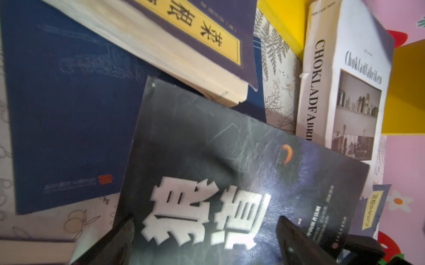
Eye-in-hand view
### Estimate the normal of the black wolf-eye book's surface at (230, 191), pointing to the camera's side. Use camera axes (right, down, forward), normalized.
(0.33, 0.13, -0.94)

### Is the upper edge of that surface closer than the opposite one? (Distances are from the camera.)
Yep.

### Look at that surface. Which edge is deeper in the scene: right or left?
Right.

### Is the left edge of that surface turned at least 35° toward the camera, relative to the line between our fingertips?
Nope.

